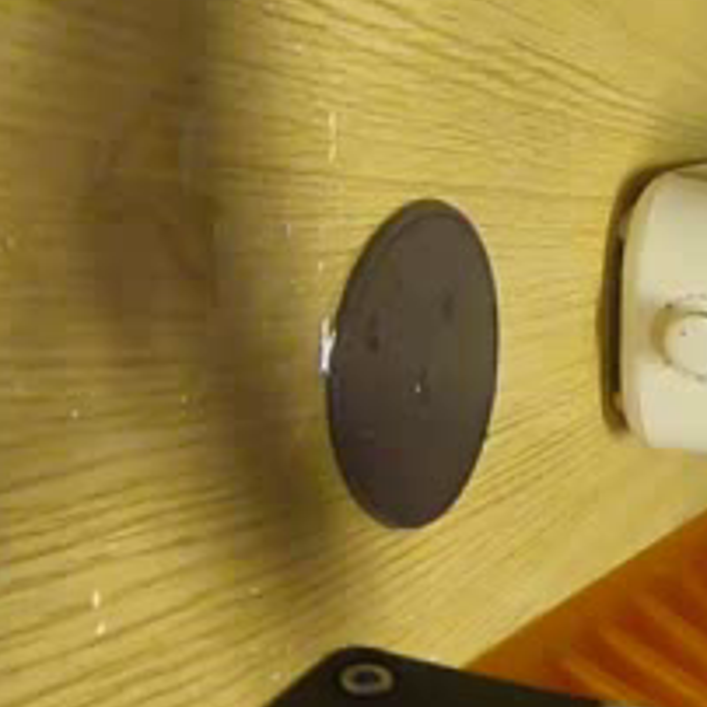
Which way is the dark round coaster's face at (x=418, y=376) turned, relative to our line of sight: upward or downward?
down

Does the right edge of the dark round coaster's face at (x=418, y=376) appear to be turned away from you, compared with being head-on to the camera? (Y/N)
Y

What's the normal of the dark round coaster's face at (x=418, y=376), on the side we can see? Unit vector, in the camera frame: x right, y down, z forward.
x=0.84, y=0.16, z=-0.52

